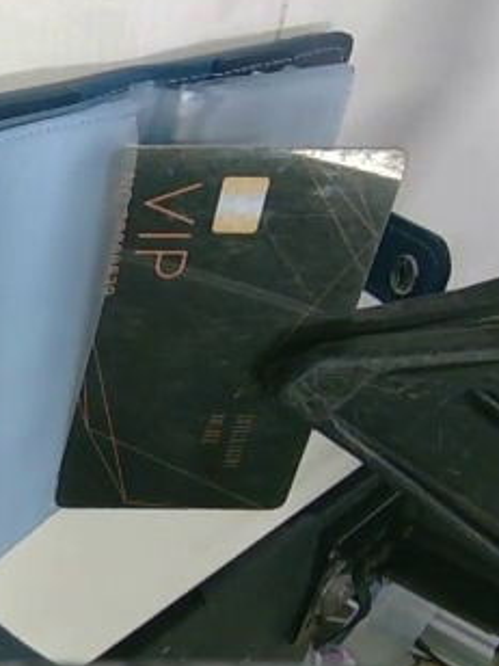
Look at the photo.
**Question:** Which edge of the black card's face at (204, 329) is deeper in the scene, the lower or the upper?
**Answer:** The lower edge

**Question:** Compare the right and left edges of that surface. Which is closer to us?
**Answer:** The left edge

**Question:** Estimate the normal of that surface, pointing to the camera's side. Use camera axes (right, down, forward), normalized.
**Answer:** [0.35, 0.46, -0.82]

